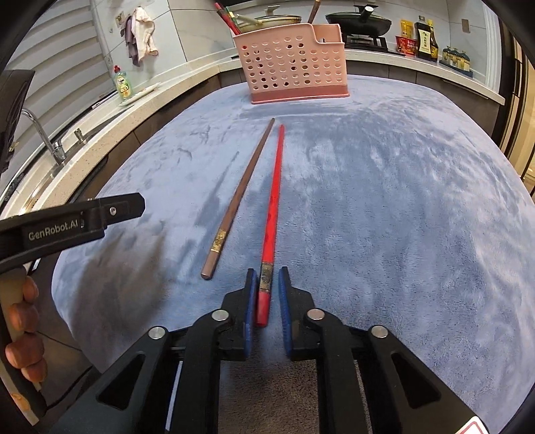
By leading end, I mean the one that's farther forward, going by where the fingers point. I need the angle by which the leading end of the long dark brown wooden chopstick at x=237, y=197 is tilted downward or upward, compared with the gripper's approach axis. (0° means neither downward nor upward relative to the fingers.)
38 degrees upward

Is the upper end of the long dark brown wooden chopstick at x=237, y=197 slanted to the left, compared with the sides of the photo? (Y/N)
N

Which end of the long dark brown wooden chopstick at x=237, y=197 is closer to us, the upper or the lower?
the lower end

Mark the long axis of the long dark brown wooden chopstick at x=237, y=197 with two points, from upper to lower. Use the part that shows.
x=274, y=118 and x=204, y=279

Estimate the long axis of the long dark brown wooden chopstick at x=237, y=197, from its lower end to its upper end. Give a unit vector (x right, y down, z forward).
x=0.21, y=-0.76, z=0.62

